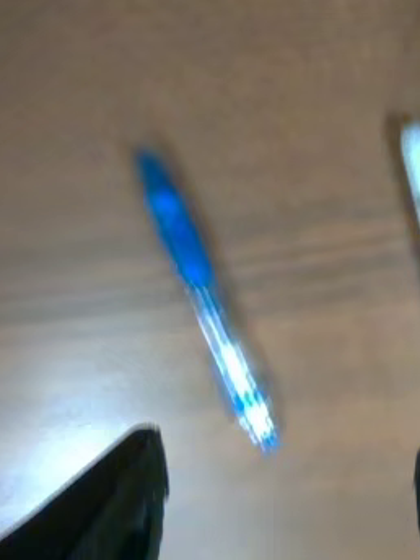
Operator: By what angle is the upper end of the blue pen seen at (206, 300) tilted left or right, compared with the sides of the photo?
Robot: 23° left
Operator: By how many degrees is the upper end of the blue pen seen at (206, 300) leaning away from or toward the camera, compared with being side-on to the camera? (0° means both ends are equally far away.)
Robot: 22° toward the camera
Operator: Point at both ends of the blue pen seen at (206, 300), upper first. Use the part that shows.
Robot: (143, 148) and (269, 451)
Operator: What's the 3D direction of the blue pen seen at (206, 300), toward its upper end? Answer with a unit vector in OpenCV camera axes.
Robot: x=-0.35, y=-0.88, z=-0.31
